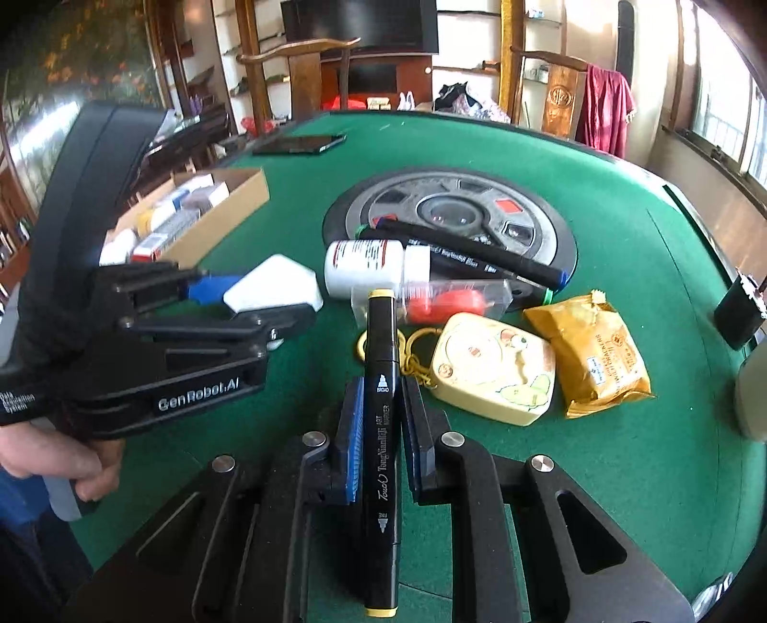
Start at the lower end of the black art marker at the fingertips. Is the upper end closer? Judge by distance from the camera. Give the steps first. Ends: upper (x=380, y=289); lower (x=380, y=617)
Axis, lower to upper (right, down, forward): (-0.01, -0.82, 0.57)
Result: no
